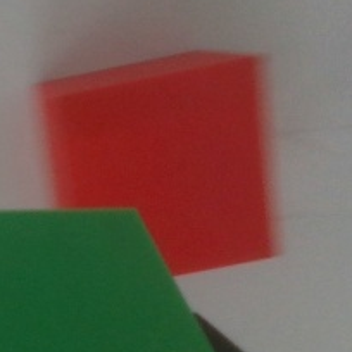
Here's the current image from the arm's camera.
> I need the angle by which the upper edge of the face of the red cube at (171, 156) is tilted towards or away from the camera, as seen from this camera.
7° towards
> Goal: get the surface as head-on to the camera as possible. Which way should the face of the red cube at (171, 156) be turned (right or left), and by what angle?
turn it 14° left
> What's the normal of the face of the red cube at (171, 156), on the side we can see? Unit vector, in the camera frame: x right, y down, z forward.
(0.24, 0.15, -0.96)
